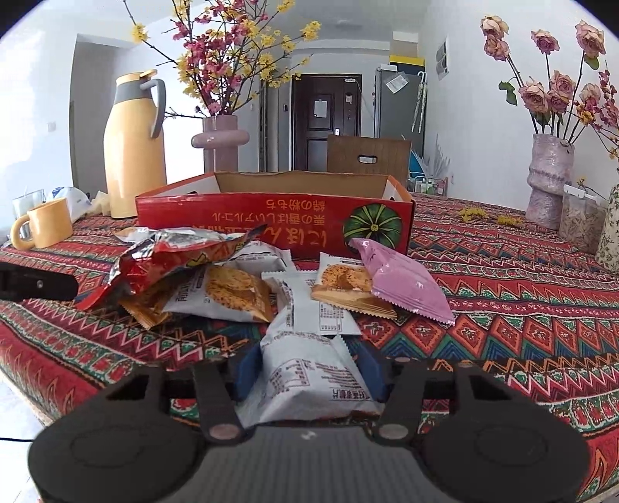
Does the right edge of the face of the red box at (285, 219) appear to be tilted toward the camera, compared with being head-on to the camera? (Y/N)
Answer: Y
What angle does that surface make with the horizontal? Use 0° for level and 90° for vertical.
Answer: 87°
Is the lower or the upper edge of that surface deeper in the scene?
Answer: the lower edge
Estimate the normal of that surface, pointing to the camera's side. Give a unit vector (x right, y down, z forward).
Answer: [-0.16, 0.41, -0.90]
